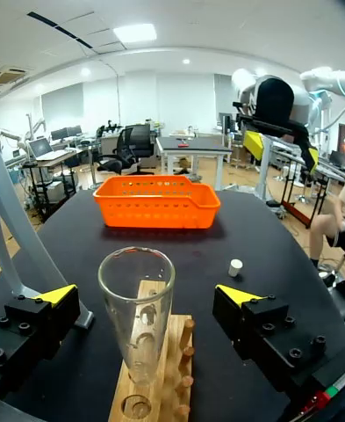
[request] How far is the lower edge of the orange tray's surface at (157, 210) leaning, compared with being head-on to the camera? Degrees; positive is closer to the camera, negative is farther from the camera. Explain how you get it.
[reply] Normal (right, down, forward): [-0.01, 0.62, -0.79]
Result: -38
